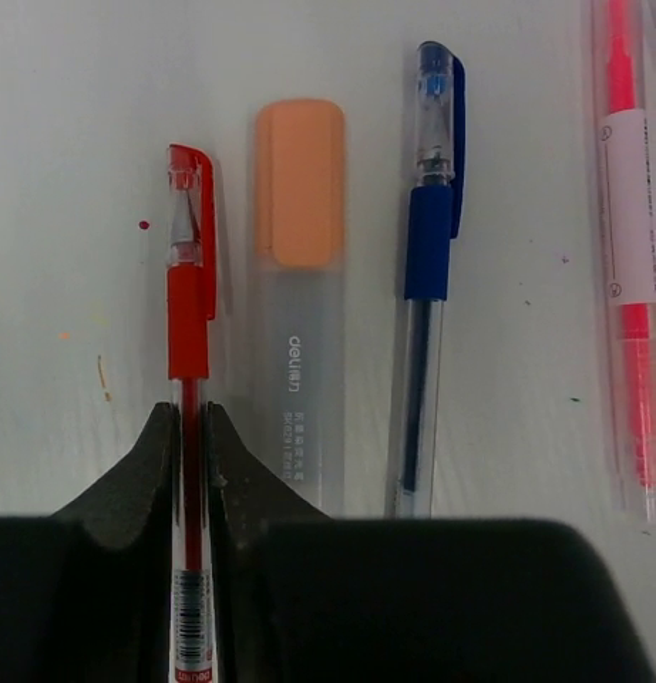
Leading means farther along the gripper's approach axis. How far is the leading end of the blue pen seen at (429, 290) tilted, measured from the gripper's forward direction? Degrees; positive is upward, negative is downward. 41
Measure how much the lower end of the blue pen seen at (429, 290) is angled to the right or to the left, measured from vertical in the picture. 5° to the left
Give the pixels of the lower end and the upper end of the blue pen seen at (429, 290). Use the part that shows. (409, 518) and (448, 40)
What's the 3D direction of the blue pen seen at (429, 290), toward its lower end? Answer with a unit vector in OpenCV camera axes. (-0.08, 1.00, -0.01)
